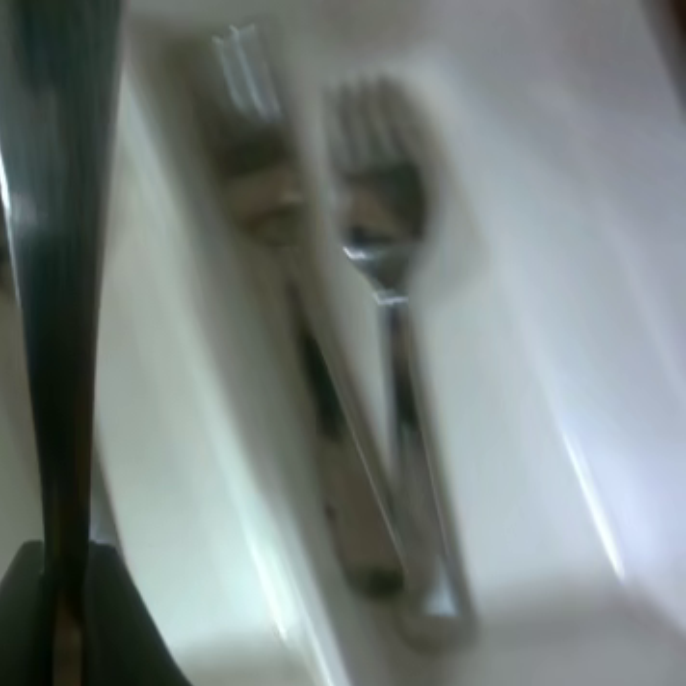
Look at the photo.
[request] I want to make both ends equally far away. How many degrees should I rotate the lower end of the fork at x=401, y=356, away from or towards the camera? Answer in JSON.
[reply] {"turn": "towards", "degrees": 7}
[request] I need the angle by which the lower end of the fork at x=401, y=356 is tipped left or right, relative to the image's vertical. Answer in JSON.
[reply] {"direction": "right", "degrees": 7}
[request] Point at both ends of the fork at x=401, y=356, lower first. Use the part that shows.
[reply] x=437, y=648 and x=364, y=81
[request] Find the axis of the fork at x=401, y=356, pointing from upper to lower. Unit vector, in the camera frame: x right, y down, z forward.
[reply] [0.12, 0.99, 0.07]
